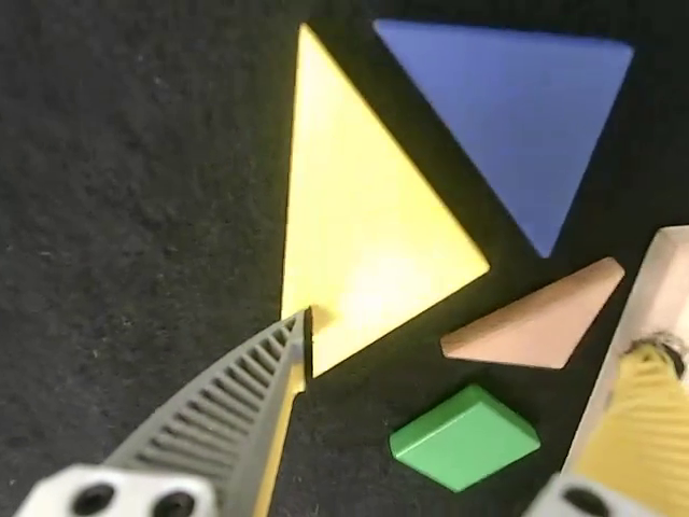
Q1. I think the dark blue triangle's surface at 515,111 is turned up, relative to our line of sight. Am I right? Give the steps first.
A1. Normal (right, down, forward): [0.04, 0.57, -0.82]
Result: no

